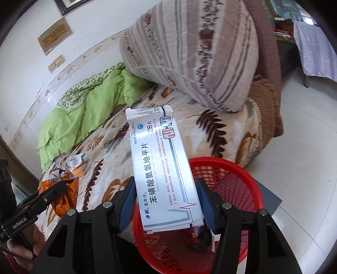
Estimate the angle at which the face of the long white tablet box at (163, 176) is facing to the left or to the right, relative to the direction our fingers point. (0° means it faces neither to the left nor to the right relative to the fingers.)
left by 3 deg

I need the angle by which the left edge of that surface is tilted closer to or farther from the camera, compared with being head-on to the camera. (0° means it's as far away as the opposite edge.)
farther by 3 deg

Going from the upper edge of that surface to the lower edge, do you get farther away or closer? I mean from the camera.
closer

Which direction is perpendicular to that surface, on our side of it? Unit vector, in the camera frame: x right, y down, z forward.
[-0.02, -0.50, -0.86]

